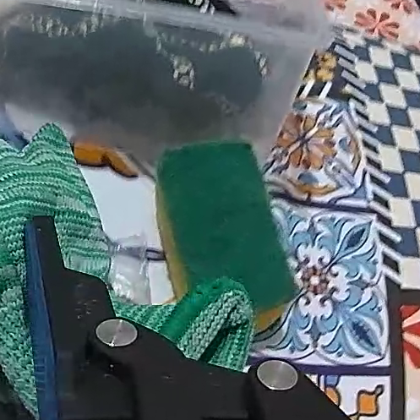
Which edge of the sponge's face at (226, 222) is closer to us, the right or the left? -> left
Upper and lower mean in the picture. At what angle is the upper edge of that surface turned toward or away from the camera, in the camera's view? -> 32 degrees away
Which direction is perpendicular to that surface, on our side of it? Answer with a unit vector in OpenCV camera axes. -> [0.15, -0.54, -0.83]
